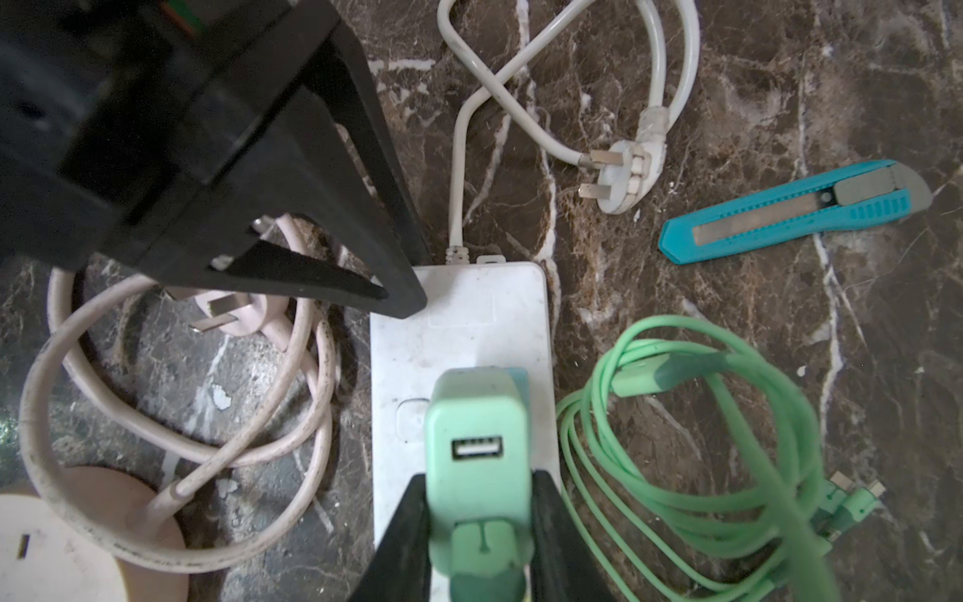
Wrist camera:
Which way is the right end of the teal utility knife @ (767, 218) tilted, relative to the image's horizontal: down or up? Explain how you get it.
Ends: right (926, 173); left (659, 248)
Result: Up
